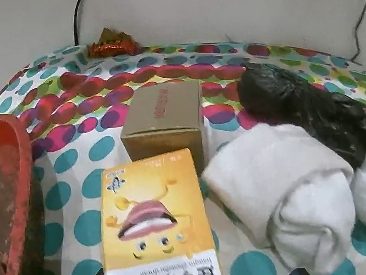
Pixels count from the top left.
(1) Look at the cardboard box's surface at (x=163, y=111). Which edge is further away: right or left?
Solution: left
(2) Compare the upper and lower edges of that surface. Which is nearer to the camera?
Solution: lower
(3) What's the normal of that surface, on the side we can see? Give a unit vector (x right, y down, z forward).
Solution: (-0.15, -0.67, -0.73)
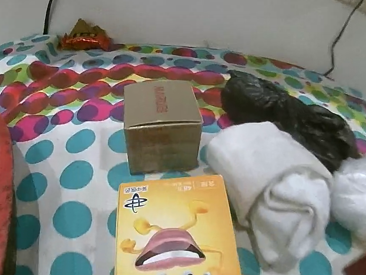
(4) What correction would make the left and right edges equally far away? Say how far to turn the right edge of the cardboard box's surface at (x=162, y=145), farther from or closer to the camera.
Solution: turn it 8° closer to the camera
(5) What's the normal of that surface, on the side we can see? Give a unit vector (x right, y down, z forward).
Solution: (0.15, 0.70, -0.70)
